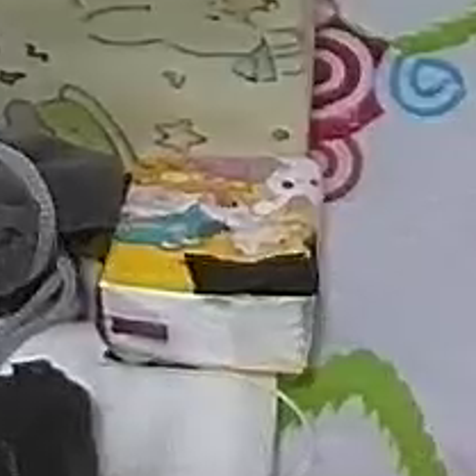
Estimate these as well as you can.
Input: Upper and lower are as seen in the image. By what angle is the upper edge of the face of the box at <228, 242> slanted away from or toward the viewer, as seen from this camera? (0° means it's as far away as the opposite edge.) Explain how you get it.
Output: Normal (right, down, forward): x=0.02, y=-0.85, z=-0.52
Result: away by 58°
